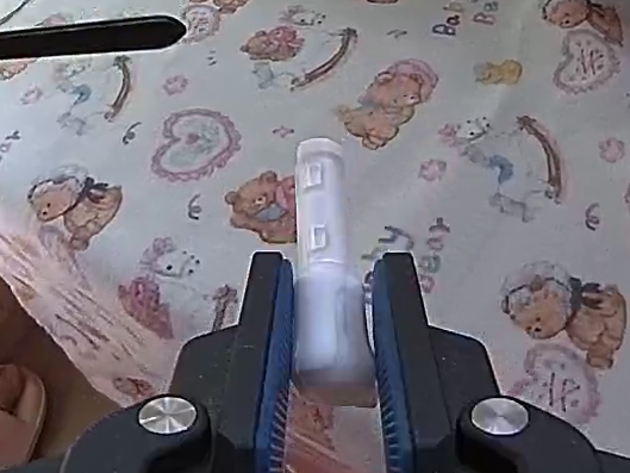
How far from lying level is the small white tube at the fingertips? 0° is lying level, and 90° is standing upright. 7°.
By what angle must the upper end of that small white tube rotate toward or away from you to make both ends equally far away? Turn it 42° toward me.
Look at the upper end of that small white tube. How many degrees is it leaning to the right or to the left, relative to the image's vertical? 4° left.
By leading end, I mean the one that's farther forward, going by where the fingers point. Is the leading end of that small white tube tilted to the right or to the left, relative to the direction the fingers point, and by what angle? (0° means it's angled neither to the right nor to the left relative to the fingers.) 4° left.
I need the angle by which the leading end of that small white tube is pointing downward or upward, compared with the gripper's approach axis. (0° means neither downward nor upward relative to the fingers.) 20° up.
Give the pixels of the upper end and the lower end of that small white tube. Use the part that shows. [316, 138] and [336, 410]
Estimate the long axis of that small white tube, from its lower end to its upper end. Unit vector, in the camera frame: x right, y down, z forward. x=-0.04, y=-0.72, z=0.69
